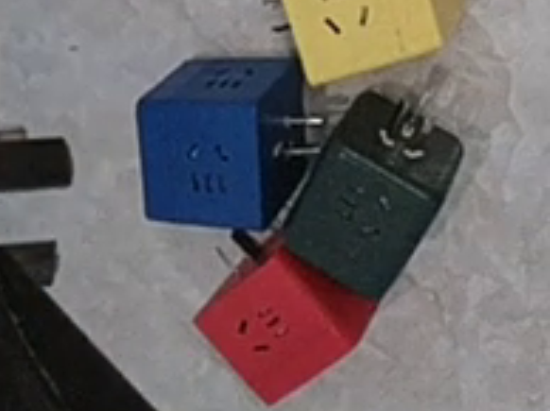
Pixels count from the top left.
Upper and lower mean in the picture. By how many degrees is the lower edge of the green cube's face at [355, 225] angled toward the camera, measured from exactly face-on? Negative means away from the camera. -30
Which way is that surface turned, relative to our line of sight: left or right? left
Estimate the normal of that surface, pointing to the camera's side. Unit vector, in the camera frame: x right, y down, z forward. (-0.30, 0.46, -0.83)
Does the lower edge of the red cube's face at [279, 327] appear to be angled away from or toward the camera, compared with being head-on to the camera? away from the camera
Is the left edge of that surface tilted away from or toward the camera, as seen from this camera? away from the camera
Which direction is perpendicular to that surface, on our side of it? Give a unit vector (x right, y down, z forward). (-0.36, 0.45, -0.82)
